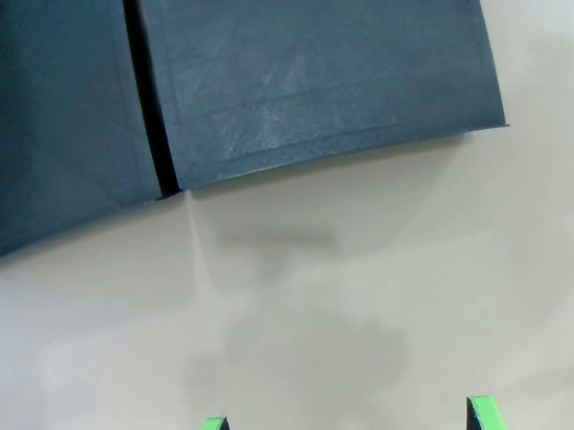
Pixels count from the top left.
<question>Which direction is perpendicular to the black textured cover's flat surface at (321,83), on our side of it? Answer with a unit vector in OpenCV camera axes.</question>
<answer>x=0.04, y=0.05, z=-1.00</answer>
